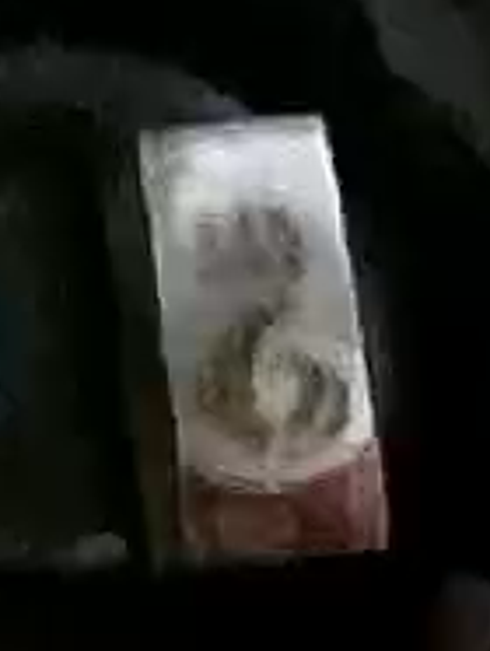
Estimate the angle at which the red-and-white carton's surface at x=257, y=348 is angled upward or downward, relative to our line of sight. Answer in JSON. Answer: {"direction": "up", "degrees": 12}
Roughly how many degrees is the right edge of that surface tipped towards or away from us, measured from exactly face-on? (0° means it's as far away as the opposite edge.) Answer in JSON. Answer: {"direction": "away", "degrees": 13}
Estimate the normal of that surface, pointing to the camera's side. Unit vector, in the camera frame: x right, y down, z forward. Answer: x=0.21, y=-0.21, z=-0.96
